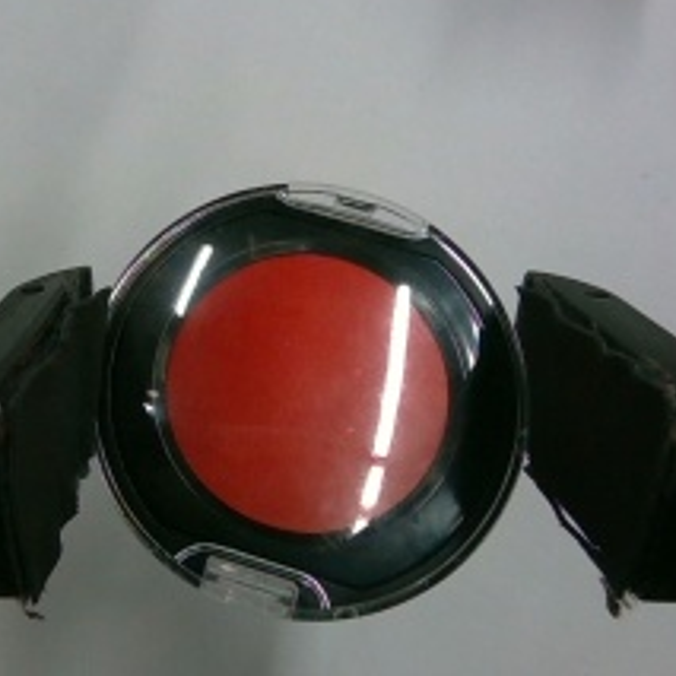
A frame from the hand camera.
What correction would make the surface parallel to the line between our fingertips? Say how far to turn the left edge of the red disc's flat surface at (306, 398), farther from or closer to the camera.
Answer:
turn it 2° farther from the camera
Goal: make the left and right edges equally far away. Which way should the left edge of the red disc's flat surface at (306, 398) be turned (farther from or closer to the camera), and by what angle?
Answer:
turn it 7° farther from the camera
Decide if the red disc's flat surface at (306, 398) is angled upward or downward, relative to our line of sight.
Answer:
up
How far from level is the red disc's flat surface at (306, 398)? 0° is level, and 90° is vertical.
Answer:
3°
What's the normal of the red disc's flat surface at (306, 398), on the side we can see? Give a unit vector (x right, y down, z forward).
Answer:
(0.16, -0.35, -0.92)
